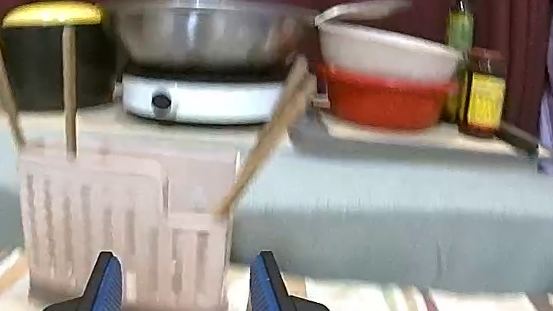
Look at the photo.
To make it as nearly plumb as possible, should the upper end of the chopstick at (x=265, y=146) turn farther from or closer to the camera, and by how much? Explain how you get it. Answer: Ends: upper (x=311, y=75); lower (x=218, y=217)
Axis, lower to upper (right, down, forward): x=0.47, y=-0.67, z=-0.58
Up: x=0.08, y=-0.97, z=-0.24
Result: Turn it farther from the camera by 27°.
